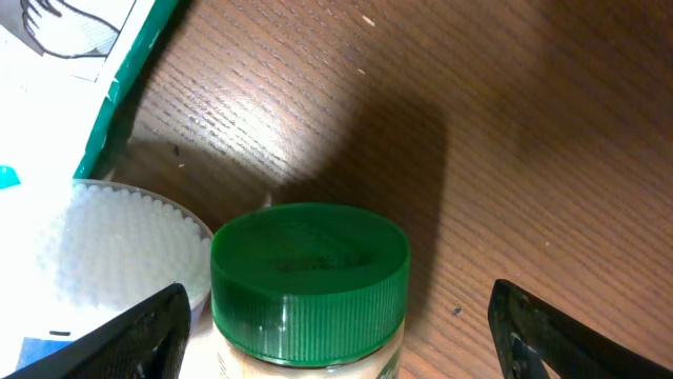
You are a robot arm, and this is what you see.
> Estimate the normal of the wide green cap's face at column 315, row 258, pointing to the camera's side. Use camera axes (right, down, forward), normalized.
x=0.07, y=-0.88, z=-0.46
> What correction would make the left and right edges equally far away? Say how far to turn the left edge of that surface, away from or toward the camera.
Turn it 3 deg away from the camera.
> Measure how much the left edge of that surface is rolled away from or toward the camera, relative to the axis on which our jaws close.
3 deg toward.
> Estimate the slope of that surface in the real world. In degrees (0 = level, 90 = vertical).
81 deg.
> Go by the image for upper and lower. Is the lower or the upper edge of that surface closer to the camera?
Lower.
